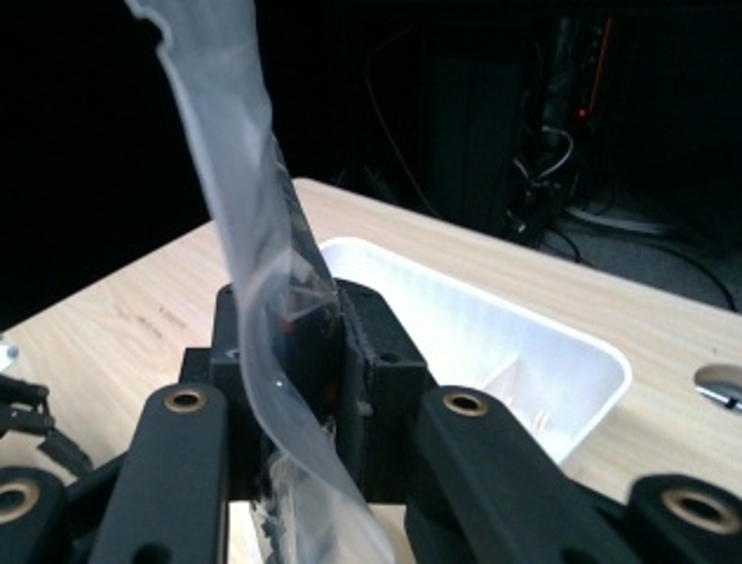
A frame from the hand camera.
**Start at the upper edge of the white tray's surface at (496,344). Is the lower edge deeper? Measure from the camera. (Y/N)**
Y

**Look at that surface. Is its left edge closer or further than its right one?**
further

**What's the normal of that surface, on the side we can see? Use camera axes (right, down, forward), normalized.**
[-0.68, 0.39, -0.62]

